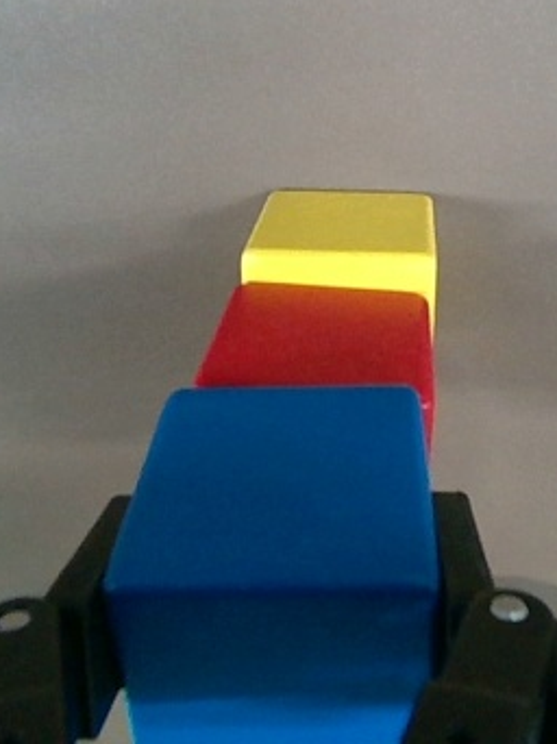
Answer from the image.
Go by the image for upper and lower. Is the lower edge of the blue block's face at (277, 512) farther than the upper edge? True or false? false
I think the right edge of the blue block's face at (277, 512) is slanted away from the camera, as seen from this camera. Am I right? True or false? false
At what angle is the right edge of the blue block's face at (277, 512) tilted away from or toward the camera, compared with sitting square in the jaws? 3 deg toward the camera
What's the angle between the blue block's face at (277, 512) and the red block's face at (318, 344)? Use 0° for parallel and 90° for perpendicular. 5 deg
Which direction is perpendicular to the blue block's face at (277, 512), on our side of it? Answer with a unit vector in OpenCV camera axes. x=-0.09, y=-0.82, z=-0.56
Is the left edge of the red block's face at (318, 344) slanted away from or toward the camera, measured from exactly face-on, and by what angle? 2 deg toward the camera
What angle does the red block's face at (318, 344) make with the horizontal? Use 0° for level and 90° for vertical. 88 deg
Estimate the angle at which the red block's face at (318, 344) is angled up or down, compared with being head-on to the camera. 59 deg up
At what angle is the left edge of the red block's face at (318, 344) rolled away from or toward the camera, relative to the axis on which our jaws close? 2 deg toward the camera
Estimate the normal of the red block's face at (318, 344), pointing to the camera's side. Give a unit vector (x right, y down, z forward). x=-0.01, y=-0.84, z=-0.55
